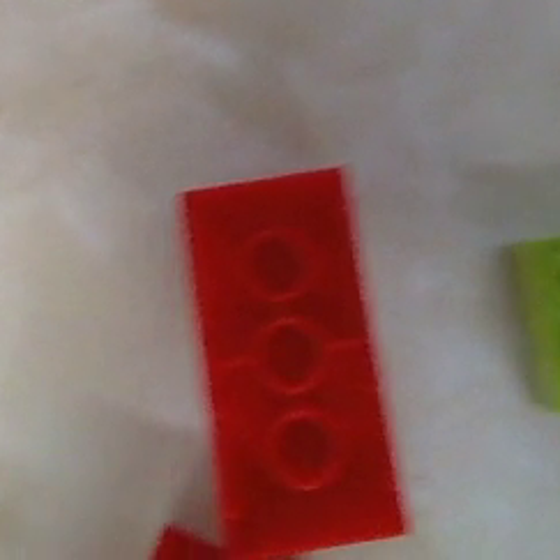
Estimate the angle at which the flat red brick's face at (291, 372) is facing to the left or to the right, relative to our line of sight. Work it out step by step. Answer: Normal (right, down, forward): x=0.04, y=0.01, z=-1.00
Result: 3° to the right
